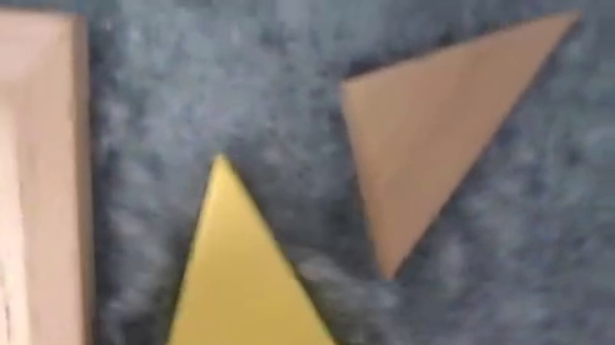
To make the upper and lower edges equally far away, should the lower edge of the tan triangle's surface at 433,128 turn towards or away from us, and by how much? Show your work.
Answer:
Normal (right, down, forward): x=0.10, y=0.16, z=-0.98
Result: turn it towards us by 6°
